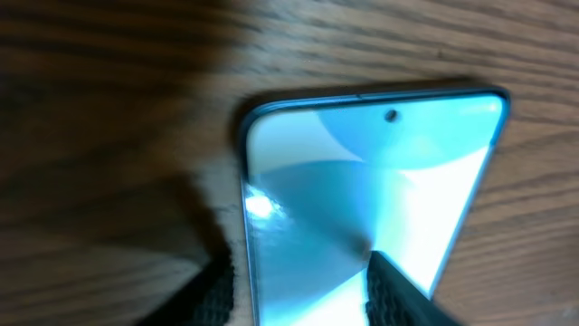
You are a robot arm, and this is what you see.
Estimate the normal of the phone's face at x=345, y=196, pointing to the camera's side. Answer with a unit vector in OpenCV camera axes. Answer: (0.24, 0.52, -0.82)
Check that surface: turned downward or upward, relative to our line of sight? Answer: Down.
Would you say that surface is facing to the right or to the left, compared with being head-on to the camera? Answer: Right.
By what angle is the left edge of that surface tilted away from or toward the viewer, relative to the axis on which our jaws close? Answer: 14° toward.
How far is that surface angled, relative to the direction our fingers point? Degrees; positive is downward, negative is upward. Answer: 6
